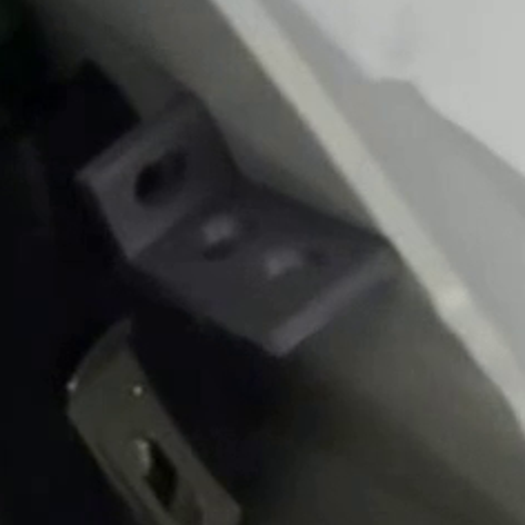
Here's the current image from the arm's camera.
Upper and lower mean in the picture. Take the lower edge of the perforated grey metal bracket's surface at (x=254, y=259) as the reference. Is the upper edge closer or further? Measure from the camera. Further
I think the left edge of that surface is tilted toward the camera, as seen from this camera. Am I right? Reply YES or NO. NO
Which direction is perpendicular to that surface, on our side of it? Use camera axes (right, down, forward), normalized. (-0.24, -0.41, -0.88)
